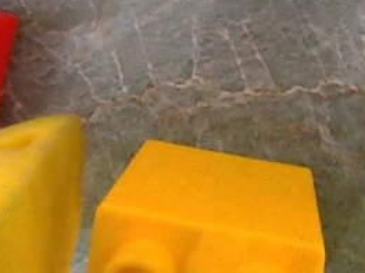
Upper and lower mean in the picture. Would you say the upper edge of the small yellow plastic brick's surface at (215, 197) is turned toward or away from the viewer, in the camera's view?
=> away from the viewer
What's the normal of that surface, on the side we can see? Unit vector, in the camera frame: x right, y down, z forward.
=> x=0.13, y=-0.93, z=-0.35
